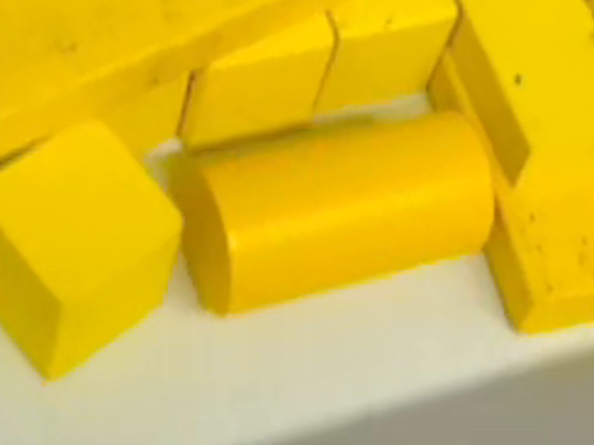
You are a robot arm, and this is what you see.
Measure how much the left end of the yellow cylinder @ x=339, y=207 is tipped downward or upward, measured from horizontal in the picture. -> down by 12 degrees
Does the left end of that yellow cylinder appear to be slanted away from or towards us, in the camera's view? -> towards
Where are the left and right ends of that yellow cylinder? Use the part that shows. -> x=183, y=241 and x=492, y=174
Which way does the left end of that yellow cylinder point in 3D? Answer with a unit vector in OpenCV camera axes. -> x=-0.91, y=0.18, z=-0.37
